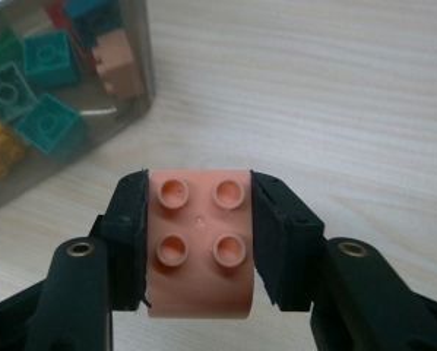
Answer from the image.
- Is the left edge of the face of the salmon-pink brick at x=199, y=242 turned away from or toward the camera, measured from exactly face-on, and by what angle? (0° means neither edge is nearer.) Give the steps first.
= Normal (right, down, forward): x=0.13, y=-0.24, z=-0.96
Result: 4° toward the camera
